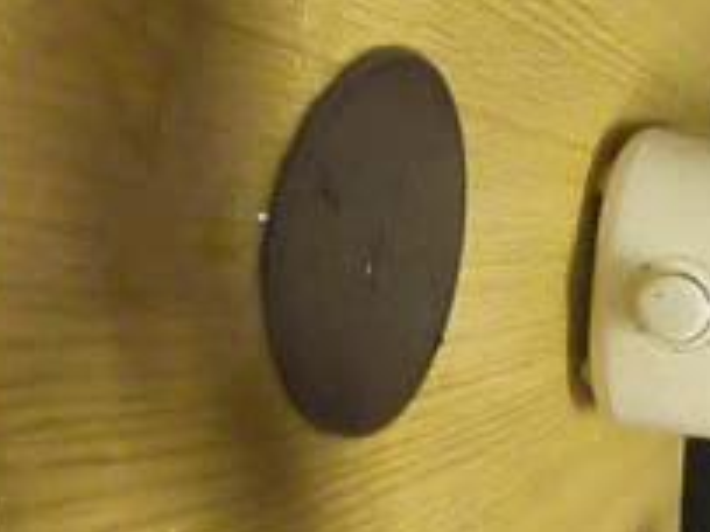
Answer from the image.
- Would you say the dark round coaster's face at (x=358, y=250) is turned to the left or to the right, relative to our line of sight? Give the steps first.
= Normal (right, down, forward): (0.85, 0.14, -0.50)
Result: To the right.
